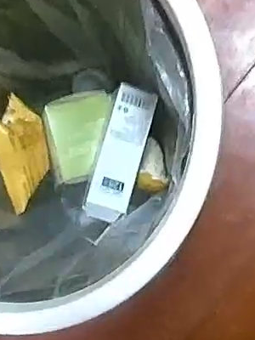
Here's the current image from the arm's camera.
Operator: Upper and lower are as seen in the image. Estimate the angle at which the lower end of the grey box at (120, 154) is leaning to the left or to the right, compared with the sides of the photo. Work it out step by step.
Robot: Ends: lower (102, 221); upper (138, 87)
Result: Left by 15°
